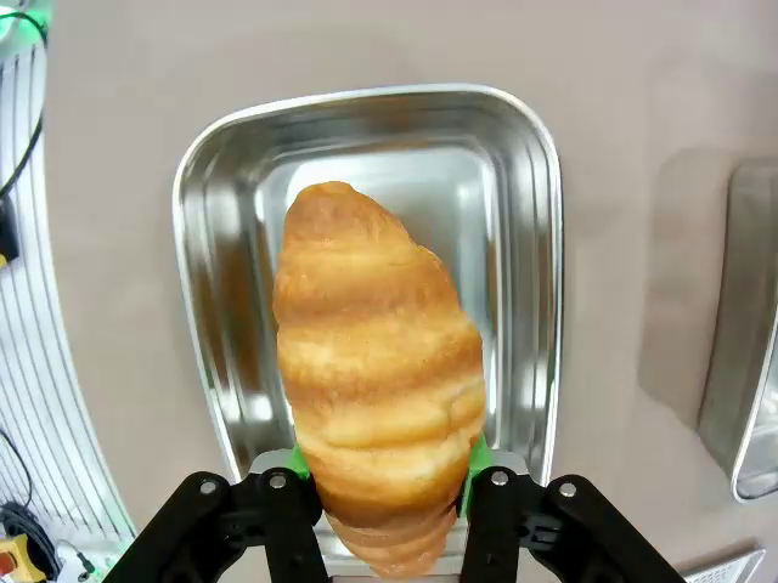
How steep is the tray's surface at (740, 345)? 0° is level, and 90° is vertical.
82 deg
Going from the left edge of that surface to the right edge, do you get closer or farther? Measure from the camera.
Closer
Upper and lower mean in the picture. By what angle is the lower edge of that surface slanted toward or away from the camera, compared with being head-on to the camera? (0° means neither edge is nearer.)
3 deg away
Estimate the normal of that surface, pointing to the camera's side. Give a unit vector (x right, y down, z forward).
x=-0.98, y=0.01, z=0.21
